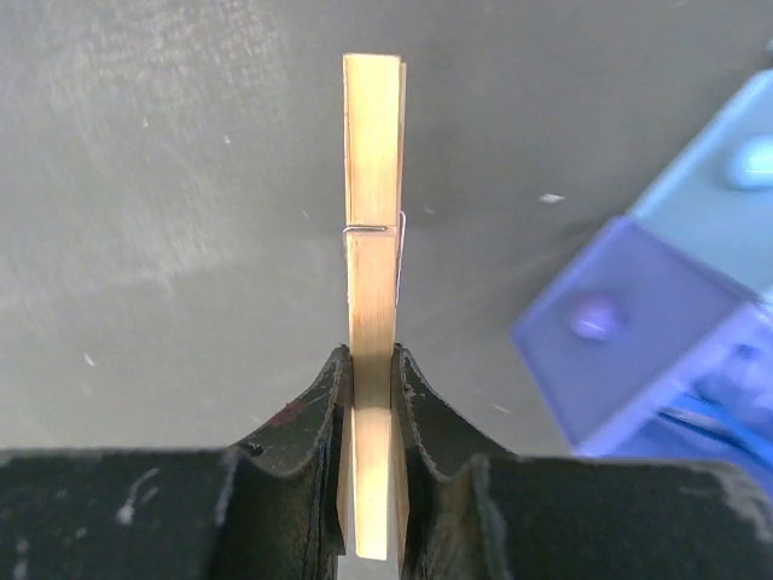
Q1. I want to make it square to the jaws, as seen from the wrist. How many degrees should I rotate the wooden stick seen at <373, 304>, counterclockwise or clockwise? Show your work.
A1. Ends: upper <376, 55>; lower <370, 558>
Axis, lower to upper (right, down, forward): (0.02, -0.89, -0.46)
Fingers: (0.00, -0.76, 0.65)
Result: Turn it counterclockwise by 1°

